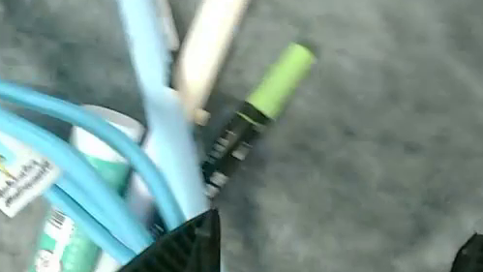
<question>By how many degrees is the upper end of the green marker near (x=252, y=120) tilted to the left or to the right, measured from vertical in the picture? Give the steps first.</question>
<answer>Ends: upper (x=307, y=48); lower (x=199, y=190)
Result: Right by 37 deg</answer>
